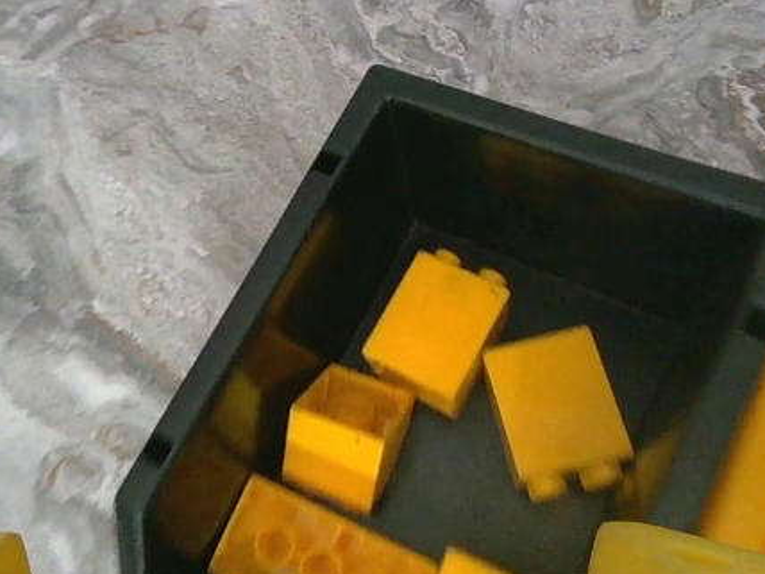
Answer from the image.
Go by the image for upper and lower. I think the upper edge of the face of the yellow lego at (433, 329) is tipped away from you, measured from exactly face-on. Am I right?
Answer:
Yes
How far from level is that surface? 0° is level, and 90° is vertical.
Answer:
0°
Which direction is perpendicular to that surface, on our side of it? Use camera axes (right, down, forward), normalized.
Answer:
[-0.14, -0.36, -0.92]
